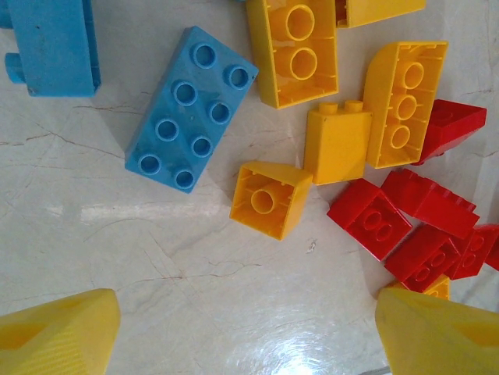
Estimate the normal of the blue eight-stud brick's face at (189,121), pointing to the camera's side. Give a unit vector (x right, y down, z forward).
[0.30, 0.38, -0.88]
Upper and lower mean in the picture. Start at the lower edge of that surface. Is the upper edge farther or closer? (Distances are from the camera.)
closer
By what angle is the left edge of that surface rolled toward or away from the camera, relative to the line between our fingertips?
17° toward
